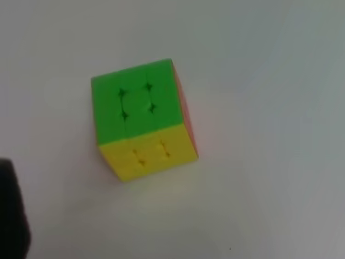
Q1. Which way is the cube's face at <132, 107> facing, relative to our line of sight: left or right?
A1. left

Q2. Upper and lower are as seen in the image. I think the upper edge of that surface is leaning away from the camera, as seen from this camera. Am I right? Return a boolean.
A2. true

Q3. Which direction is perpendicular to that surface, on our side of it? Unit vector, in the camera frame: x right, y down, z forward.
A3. x=-0.21, y=-0.49, z=-0.85

